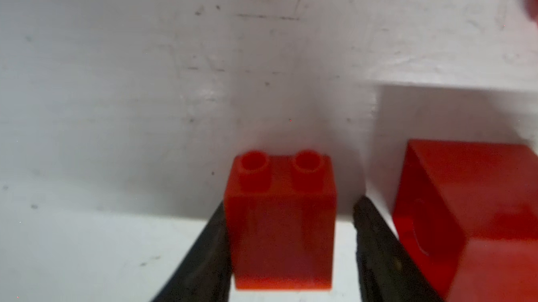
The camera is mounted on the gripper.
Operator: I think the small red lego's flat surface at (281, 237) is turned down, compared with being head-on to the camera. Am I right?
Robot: Yes.
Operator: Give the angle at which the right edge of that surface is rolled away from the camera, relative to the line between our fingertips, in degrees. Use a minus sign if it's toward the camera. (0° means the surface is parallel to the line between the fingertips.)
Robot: -1
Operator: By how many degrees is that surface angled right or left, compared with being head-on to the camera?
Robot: Left by 3 degrees.
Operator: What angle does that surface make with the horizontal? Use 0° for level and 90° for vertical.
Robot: 3 degrees.
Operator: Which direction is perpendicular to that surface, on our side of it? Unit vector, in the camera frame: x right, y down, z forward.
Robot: [-0.08, 0.59, -0.80]
